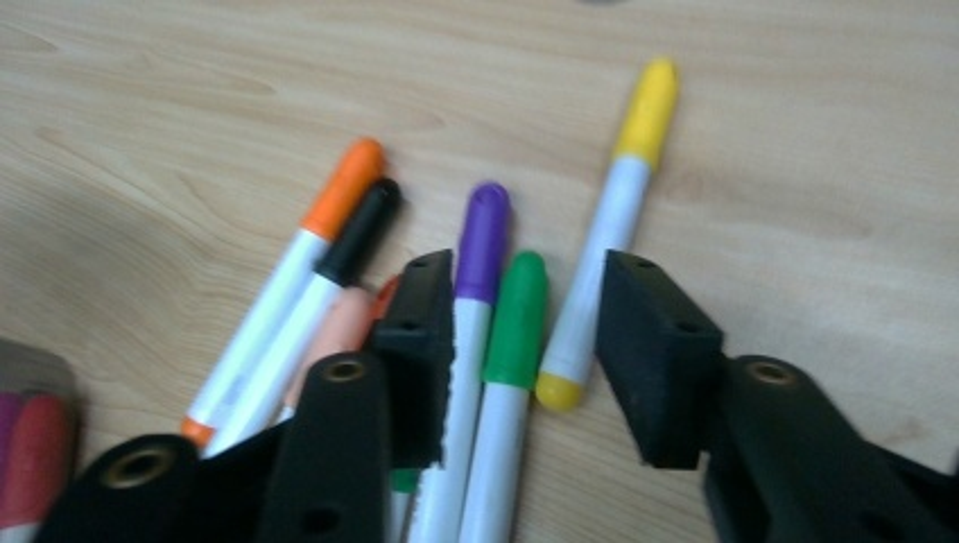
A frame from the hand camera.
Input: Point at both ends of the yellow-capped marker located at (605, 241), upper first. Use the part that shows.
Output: (667, 59) and (547, 406)
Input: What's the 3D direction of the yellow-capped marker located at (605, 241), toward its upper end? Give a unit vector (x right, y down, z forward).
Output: [0.37, -0.90, 0.24]
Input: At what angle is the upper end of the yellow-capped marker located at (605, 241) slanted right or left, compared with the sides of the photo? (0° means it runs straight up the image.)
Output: right by 19°
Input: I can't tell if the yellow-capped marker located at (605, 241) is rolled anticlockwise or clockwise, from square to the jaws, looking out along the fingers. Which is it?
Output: clockwise
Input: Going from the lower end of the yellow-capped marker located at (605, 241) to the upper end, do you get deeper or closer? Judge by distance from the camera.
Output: deeper
